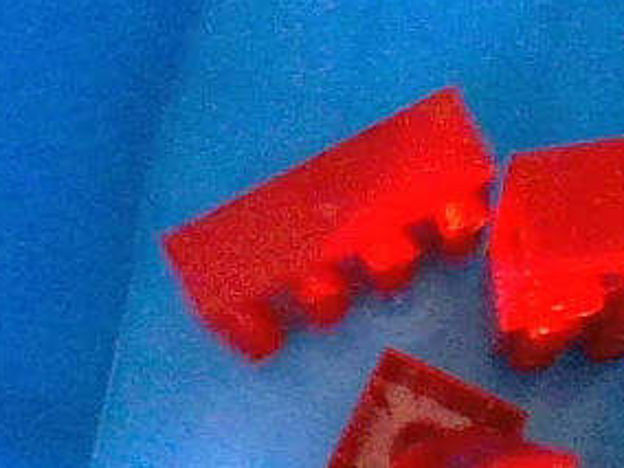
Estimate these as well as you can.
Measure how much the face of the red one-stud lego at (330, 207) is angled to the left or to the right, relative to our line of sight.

8 deg to the left

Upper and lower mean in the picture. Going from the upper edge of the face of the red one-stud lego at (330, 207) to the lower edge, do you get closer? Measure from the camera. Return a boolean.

true

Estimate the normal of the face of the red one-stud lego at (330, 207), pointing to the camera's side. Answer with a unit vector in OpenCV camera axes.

x=-0.16, y=-0.32, z=-0.94

